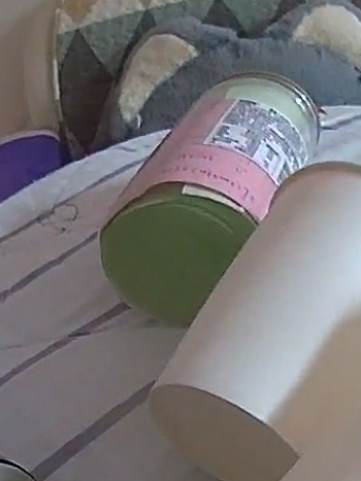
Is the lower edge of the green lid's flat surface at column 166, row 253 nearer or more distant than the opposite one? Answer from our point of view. More distant.
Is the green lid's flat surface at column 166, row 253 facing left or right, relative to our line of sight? Left.
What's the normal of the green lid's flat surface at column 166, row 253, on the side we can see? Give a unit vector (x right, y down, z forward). x=-0.35, y=0.50, z=-0.79
